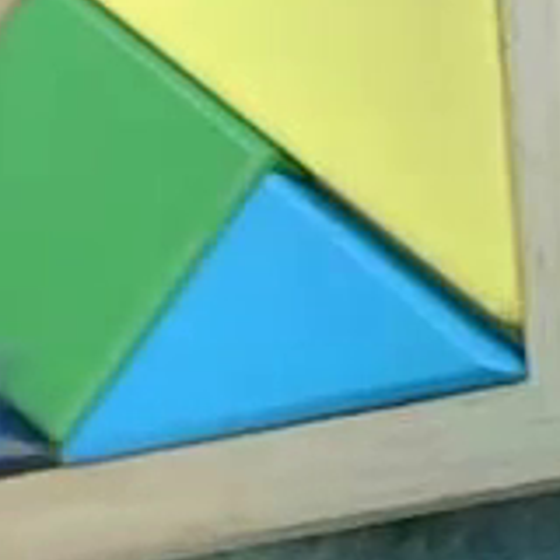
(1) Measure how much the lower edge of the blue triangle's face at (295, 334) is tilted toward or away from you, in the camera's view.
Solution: toward me by 9 degrees
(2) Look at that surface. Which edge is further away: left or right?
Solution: the left edge
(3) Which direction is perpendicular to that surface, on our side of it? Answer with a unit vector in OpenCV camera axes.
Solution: (-0.58, -0.16, -0.80)
